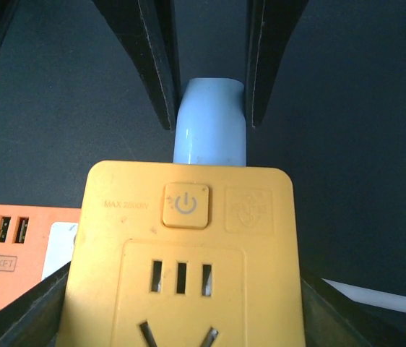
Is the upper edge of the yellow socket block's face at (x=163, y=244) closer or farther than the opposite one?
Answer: Farther
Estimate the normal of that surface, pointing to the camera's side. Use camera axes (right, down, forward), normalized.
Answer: [0.04, -0.38, -0.93]
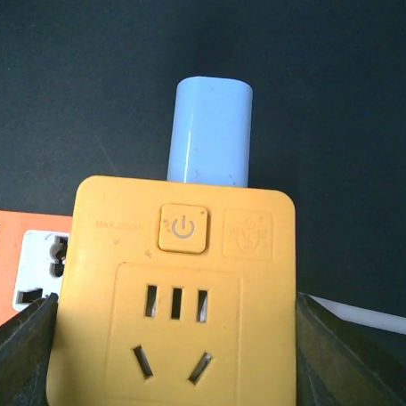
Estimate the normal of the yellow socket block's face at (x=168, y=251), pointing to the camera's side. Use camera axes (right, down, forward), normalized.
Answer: [0.11, -0.26, -0.96]
